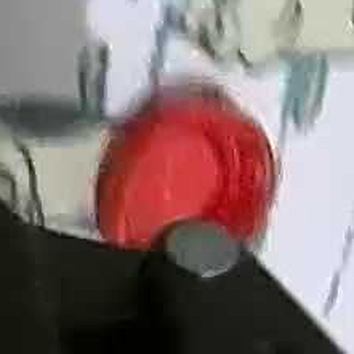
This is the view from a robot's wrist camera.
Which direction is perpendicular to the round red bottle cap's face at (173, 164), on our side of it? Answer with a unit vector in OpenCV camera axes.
(0.48, 0.22, -0.85)

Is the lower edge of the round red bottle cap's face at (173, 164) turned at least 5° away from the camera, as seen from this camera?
Yes

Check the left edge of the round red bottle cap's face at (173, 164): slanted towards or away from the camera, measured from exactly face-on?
Towards

